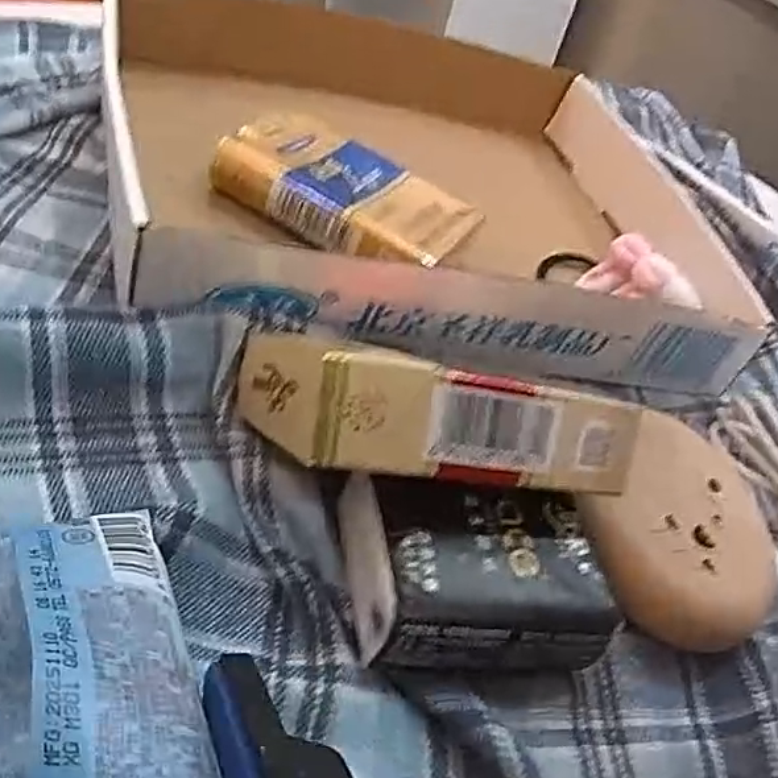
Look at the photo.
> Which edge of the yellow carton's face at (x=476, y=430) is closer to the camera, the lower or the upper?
upper
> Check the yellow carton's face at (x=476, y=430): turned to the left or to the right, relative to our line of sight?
right
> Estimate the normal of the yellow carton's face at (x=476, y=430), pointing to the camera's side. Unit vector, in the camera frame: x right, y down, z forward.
[0.42, 0.15, -0.89]
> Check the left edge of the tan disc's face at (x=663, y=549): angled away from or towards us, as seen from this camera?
towards
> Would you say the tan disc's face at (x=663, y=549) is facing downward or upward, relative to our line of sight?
up
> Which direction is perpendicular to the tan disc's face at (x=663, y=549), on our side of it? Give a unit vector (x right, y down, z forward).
[0.41, -0.67, -0.63]
